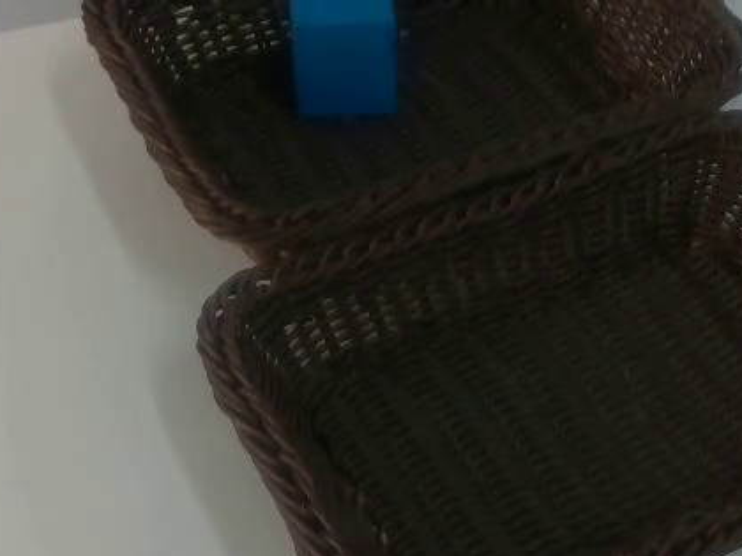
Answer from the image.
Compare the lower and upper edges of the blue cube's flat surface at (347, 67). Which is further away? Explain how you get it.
Normal (right, down, forward): x=0.11, y=0.68, z=-0.73
Result: Lower.
